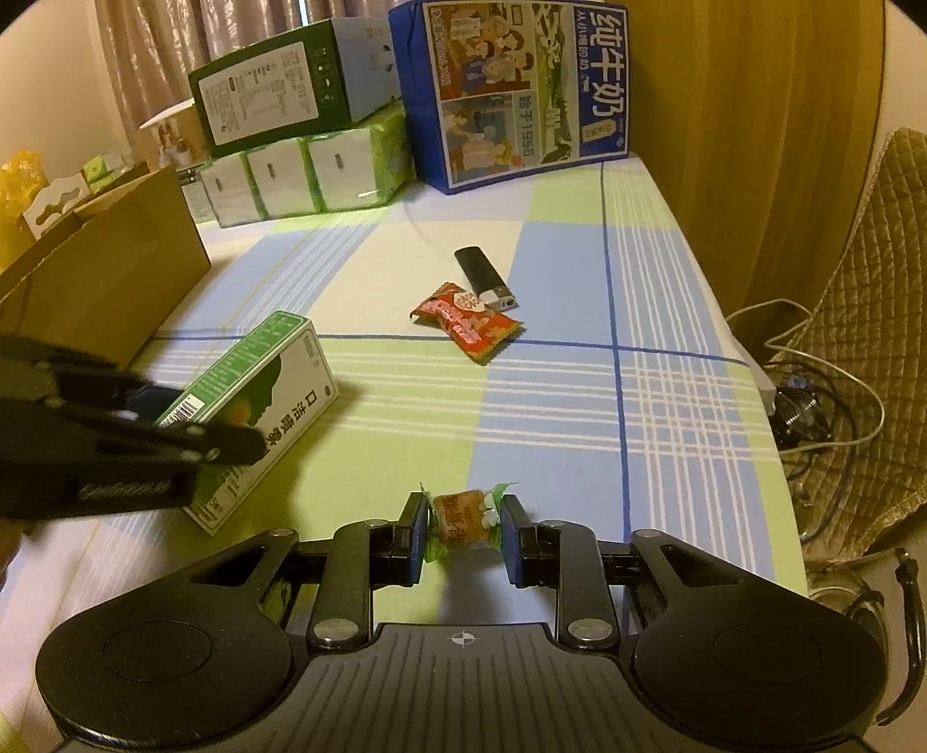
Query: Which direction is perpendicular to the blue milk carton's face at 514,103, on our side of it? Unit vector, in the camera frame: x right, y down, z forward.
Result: (0.45, 0.58, -0.68)
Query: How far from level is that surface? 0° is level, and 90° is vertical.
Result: 89°
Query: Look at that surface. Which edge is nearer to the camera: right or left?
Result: the left edge
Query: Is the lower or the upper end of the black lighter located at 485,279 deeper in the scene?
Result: the upper end
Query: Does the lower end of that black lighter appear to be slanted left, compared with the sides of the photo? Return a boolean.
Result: false
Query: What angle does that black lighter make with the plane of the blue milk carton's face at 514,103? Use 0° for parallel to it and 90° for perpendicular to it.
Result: 80°
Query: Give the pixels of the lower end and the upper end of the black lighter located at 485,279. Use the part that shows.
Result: 508,313 and 461,246
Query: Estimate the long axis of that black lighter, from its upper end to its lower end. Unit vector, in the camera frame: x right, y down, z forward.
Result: (0.29, 0.65, -0.70)
